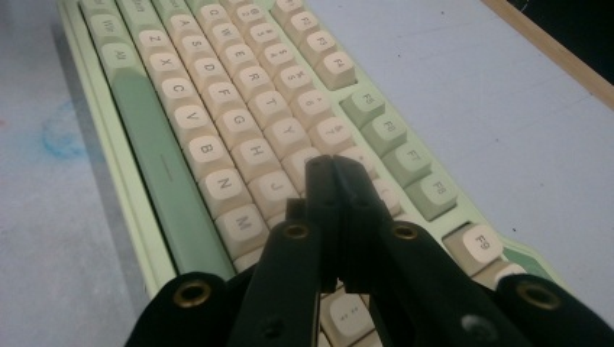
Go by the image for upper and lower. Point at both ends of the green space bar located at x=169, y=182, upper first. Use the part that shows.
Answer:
x=123, y=69 and x=211, y=286
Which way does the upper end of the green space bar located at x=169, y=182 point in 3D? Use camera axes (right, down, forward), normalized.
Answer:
(-0.49, -0.79, 0.38)
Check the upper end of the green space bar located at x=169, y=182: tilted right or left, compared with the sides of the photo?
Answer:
left
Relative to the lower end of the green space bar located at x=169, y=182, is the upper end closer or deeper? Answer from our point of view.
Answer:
deeper
